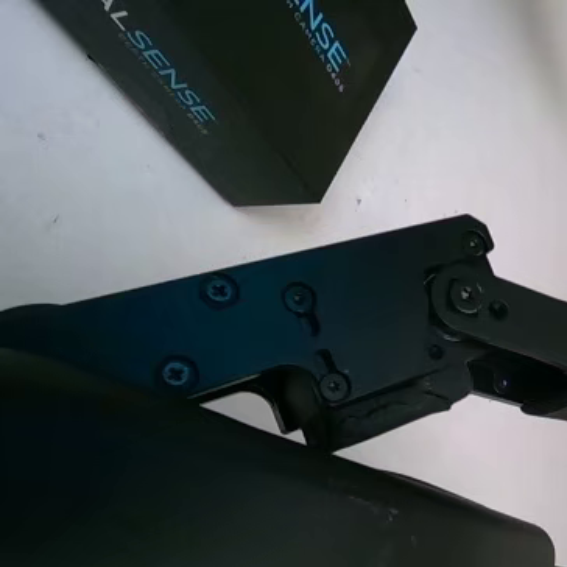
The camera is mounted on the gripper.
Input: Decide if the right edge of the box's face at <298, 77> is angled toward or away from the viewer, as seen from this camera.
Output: away from the viewer
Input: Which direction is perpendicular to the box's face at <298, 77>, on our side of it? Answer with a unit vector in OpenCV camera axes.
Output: [0.67, 0.03, -0.74]
